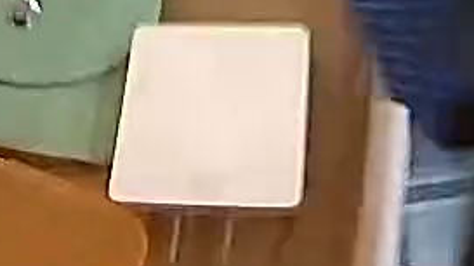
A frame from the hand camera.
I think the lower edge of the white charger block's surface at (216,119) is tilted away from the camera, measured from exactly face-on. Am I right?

no

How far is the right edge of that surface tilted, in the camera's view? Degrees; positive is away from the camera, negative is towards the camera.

-5

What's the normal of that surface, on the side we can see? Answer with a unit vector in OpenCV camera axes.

[-0.07, -0.19, -0.98]

